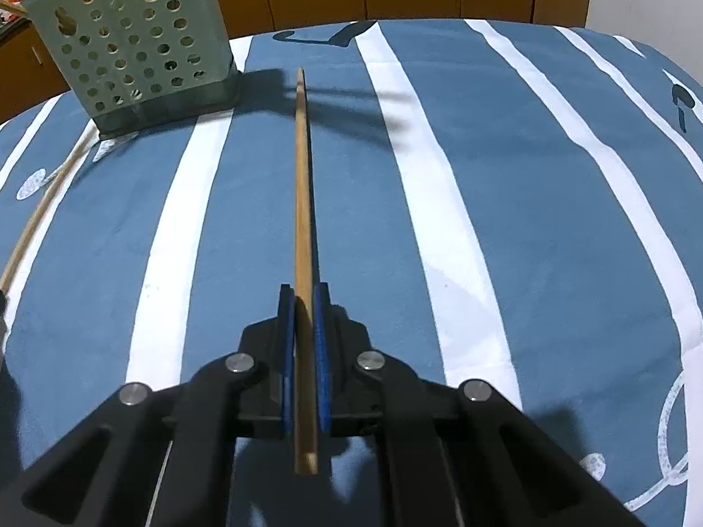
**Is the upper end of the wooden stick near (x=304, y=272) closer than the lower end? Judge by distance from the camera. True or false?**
False.

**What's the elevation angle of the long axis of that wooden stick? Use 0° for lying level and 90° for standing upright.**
4 deg.

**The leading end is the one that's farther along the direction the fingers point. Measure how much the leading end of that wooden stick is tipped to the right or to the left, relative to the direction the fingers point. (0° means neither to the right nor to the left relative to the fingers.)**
1 deg left.

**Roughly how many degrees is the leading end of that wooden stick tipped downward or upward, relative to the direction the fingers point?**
31 deg up.

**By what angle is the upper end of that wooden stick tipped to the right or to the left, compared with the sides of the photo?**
1 deg left.

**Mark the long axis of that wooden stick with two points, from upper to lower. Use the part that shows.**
(x=300, y=68) and (x=307, y=474)

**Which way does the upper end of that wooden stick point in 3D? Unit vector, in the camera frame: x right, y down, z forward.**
[-0.10, -0.81, 0.58]

